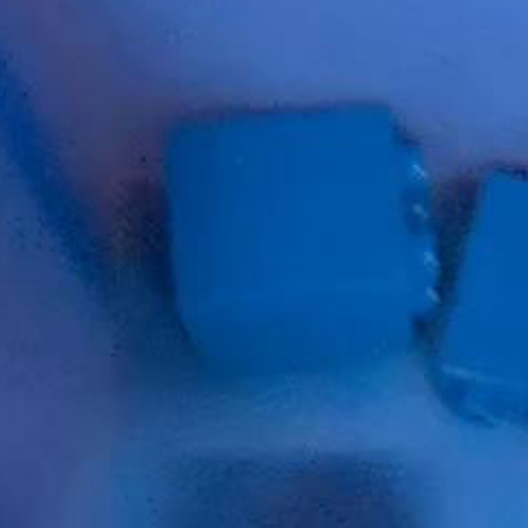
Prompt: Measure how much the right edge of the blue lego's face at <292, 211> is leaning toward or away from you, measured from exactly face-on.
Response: Toward by 5 deg

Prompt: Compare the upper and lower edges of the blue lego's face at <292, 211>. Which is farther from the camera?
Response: Upper

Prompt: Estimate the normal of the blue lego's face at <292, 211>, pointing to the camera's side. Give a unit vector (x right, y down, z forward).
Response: [-0.11, -0.26, -0.96]

